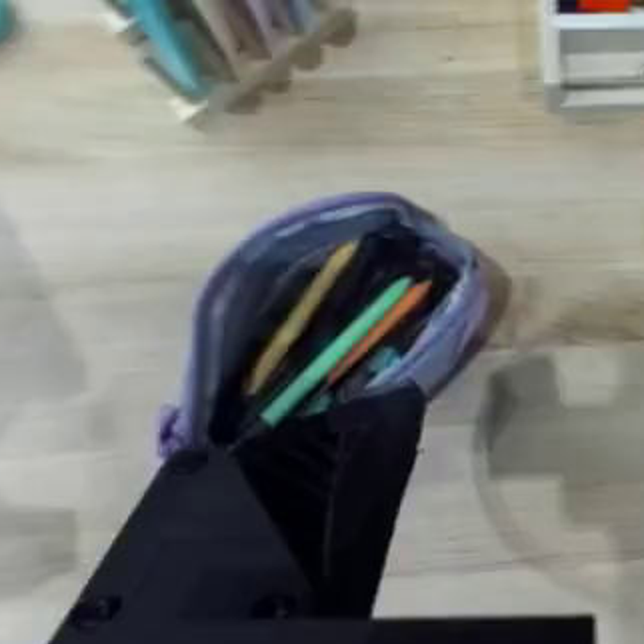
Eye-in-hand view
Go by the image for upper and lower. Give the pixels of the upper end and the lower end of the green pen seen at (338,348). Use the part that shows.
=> (407,278) and (264,424)
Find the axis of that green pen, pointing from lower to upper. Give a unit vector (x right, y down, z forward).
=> (0.68, -0.71, 0.17)
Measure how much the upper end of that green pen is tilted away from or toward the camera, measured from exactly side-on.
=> Away from the camera by 9°.
